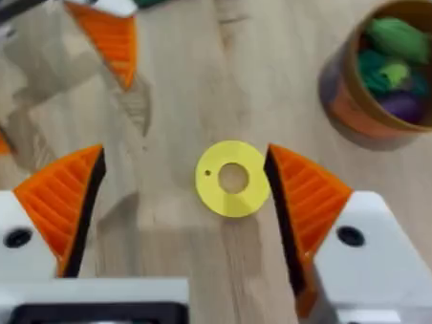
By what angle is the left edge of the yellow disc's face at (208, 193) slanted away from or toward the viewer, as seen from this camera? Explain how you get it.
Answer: Normal (right, down, forward): x=0.15, y=-0.15, z=-0.98
Result: toward by 7 degrees
